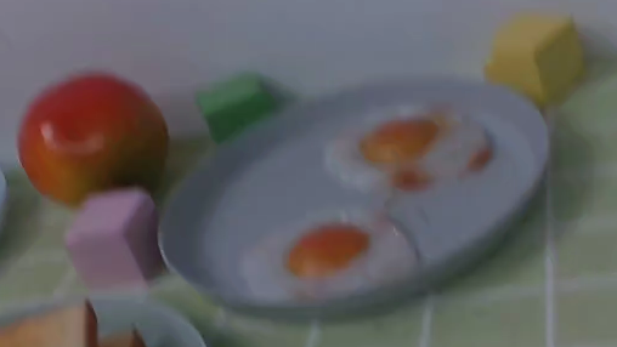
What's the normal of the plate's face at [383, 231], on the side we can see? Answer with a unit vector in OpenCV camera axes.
[-0.27, -0.81, -0.52]

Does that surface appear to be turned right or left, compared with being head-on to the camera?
Left

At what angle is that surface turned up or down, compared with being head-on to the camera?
54 degrees up

